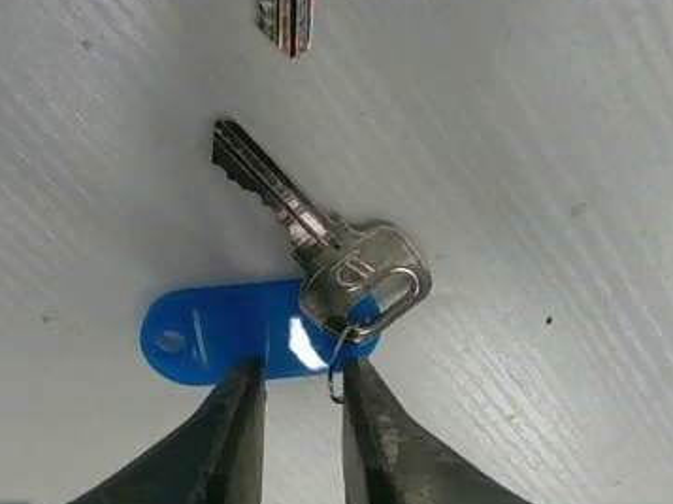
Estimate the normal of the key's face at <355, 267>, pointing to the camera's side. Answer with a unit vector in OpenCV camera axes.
(0.14, 0.42, -0.90)
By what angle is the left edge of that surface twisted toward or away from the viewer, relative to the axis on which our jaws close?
6° toward
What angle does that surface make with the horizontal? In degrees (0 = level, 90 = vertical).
10°
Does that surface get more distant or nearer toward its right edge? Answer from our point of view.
more distant
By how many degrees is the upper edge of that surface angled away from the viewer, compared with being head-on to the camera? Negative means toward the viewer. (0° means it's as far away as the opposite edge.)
-26
